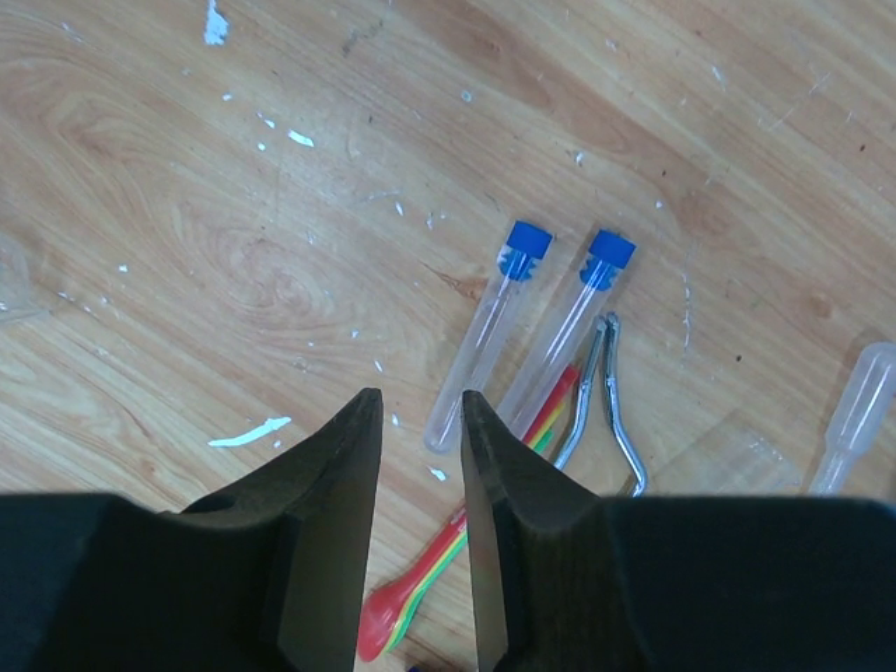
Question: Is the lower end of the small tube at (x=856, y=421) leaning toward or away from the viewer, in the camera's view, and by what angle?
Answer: Away by 13°.

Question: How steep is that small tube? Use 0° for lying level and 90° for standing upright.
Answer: 1°.

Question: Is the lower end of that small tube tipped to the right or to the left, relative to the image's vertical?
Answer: Left.

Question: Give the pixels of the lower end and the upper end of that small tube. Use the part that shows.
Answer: (x=824, y=498) and (x=888, y=342)

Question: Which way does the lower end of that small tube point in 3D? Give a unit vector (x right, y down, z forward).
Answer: [-0.18, 0.95, 0.26]

